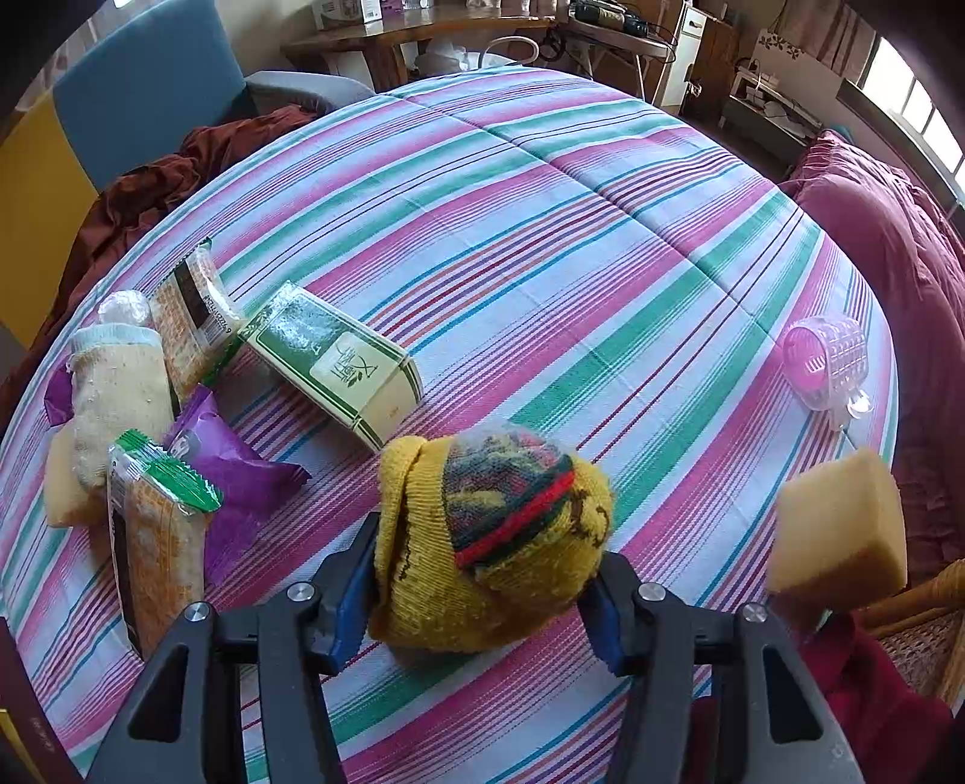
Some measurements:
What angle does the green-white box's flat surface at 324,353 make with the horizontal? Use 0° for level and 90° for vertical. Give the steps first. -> Normal (right, down, forward): [-0.02, -0.39, -0.92]
Up: [0.01, -0.40, -0.92]
Result: 2°
